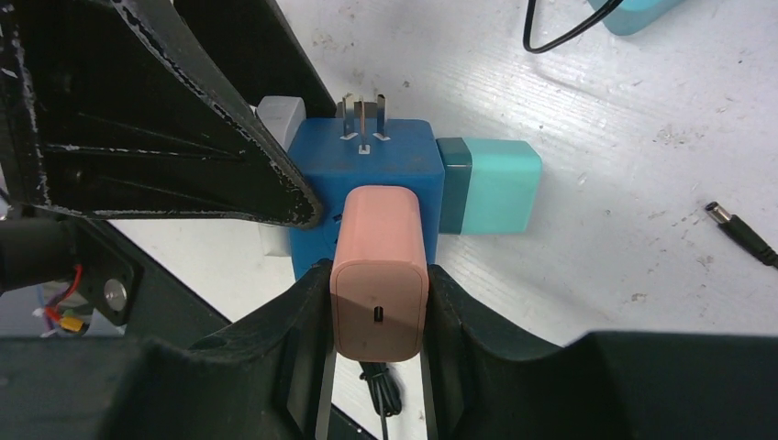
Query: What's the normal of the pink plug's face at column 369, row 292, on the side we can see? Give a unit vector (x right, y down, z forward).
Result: x=0.01, y=0.40, z=-0.92
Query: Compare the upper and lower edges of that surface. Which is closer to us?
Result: the upper edge
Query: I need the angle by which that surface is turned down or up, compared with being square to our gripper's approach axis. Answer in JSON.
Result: {"direction": "up", "degrees": 26}
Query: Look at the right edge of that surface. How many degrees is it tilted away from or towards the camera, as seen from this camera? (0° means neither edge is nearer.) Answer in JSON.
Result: {"direction": "towards", "degrees": 2}
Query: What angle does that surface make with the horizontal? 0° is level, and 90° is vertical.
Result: 28 degrees
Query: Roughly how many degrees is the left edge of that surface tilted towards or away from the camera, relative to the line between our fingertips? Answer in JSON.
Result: {"direction": "none", "degrees": 0}
